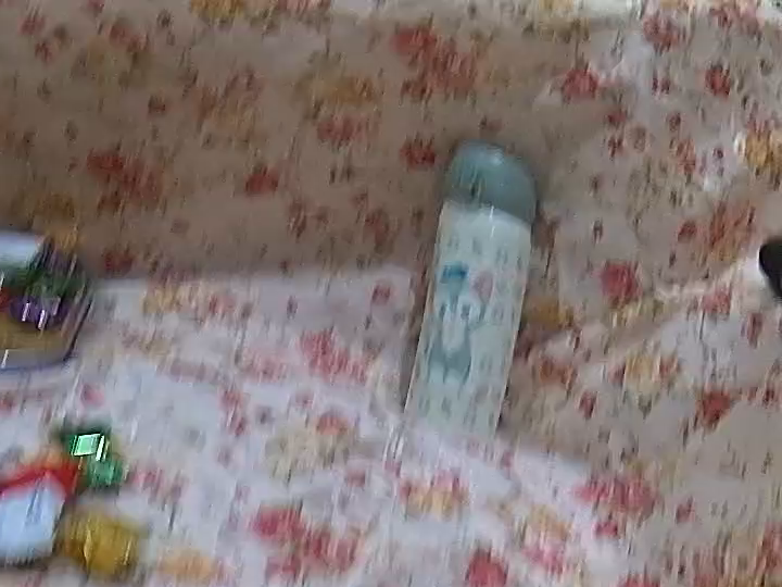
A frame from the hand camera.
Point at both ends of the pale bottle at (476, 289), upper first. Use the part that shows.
(497, 146) and (444, 432)

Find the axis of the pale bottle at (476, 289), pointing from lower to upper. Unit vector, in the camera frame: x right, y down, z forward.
(0.24, -0.97, 0.05)

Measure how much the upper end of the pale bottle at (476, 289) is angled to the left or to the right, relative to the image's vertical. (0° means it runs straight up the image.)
right by 10 deg

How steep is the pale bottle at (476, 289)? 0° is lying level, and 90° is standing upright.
70 deg

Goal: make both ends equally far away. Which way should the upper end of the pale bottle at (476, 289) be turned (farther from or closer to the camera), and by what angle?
turn it closer to the camera by 5 deg

